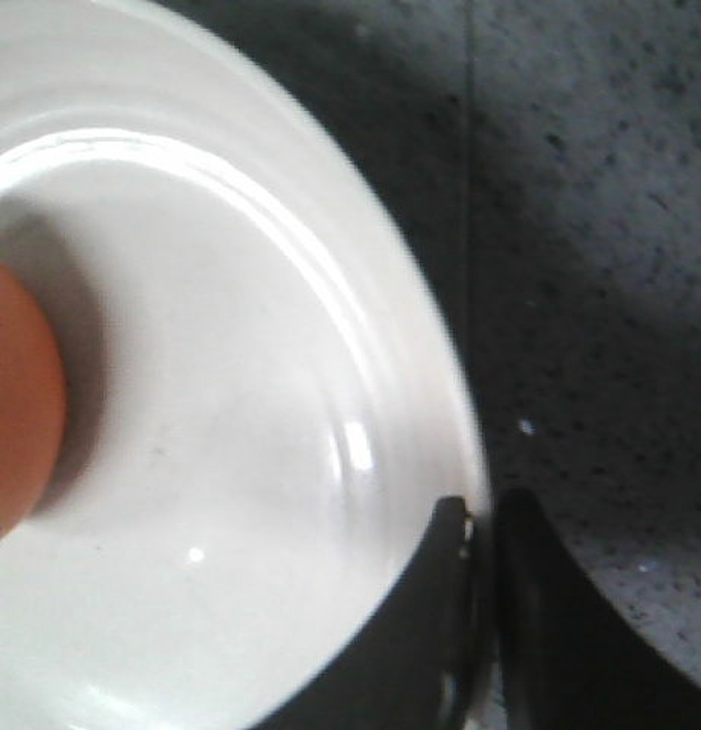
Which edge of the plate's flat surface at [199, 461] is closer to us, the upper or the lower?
upper
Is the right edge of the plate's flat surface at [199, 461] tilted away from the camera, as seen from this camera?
no
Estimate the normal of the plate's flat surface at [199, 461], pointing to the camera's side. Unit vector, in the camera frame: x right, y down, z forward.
(-0.41, 0.13, -0.90)
